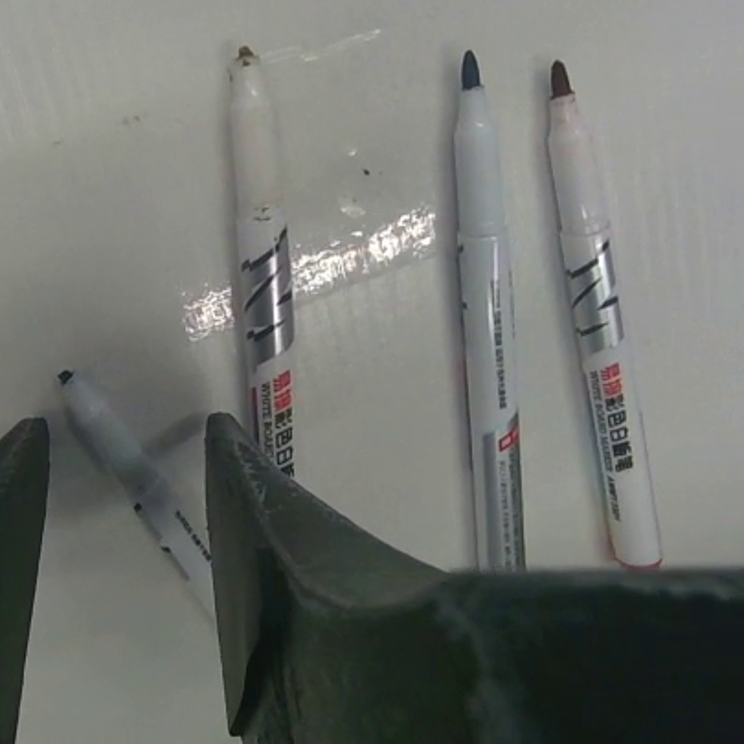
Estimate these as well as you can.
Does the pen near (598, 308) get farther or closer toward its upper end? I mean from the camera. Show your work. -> Ends: upper (555, 63); lower (641, 567)
Axis, lower to upper (right, down, forward): [-0.23, -0.86, -0.46]
Result: closer
